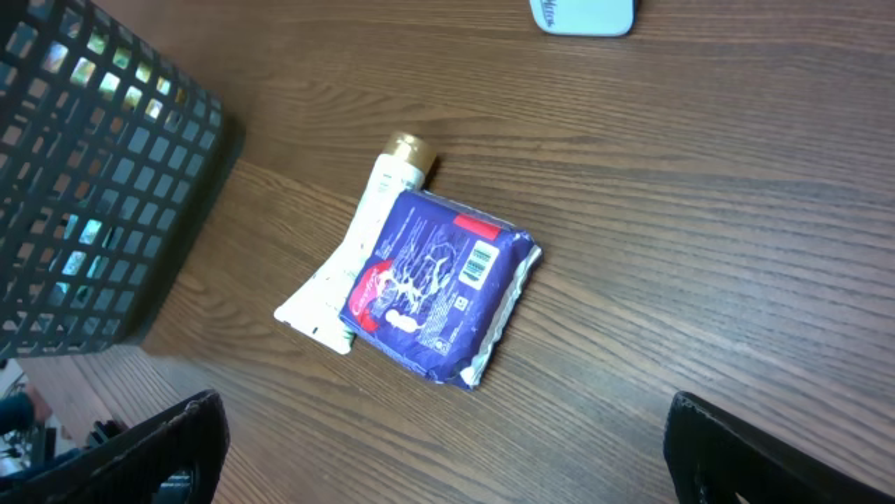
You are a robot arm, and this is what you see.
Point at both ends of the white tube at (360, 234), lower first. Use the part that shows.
(301, 333) and (418, 139)
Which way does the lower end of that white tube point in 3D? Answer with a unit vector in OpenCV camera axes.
[-0.52, 0.85, 0.06]
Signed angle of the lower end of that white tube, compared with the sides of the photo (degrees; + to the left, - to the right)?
31
